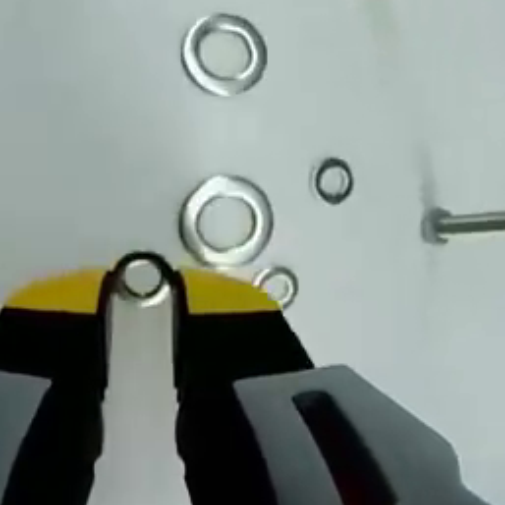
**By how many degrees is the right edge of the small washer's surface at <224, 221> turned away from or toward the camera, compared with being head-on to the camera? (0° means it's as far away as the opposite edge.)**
away from the camera by 10°

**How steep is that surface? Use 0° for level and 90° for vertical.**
0°

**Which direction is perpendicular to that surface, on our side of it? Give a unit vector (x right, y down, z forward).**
[0.24, 0.09, -0.97]

